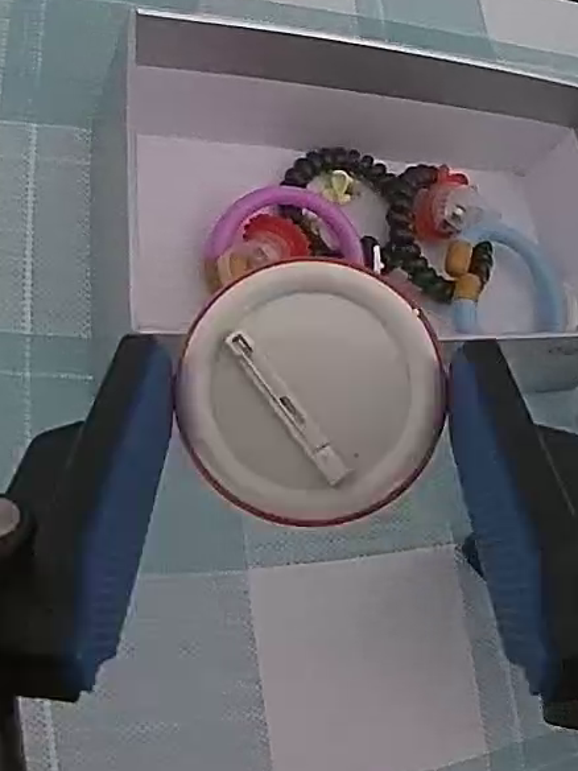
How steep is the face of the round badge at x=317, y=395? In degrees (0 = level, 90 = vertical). 26°.
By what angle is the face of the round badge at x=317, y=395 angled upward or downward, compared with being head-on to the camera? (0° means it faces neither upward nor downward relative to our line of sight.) 0°.
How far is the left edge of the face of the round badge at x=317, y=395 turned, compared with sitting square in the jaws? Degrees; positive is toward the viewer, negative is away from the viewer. 0
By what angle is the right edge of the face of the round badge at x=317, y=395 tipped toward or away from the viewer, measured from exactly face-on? Away from the viewer by 1°.
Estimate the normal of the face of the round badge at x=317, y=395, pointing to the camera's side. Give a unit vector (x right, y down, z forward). x=-0.01, y=-0.02, z=-1.00
